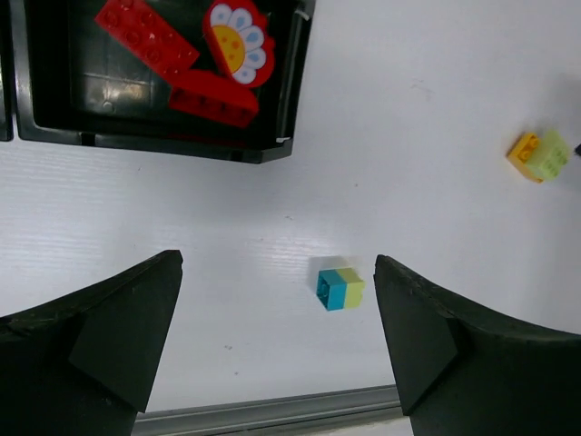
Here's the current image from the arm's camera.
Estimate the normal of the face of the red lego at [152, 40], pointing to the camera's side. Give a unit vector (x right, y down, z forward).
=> x=0.34, y=0.28, z=-0.90
